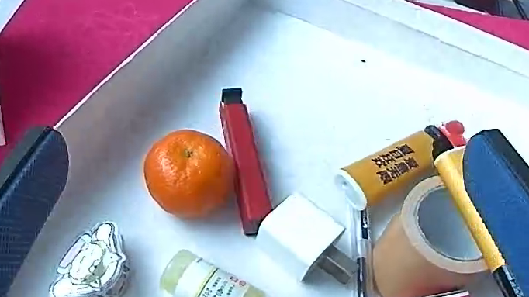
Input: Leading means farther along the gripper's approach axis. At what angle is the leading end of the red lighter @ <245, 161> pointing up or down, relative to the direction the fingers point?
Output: 23 deg up
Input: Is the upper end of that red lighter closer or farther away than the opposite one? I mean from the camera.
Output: farther away
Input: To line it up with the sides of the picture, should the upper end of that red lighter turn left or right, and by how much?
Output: turn it 13 deg right
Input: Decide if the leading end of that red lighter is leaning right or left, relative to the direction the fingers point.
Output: left
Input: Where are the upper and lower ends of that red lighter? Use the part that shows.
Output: <228, 87> and <263, 233>
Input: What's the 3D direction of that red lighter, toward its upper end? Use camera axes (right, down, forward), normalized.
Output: x=-0.21, y=-0.80, z=0.55
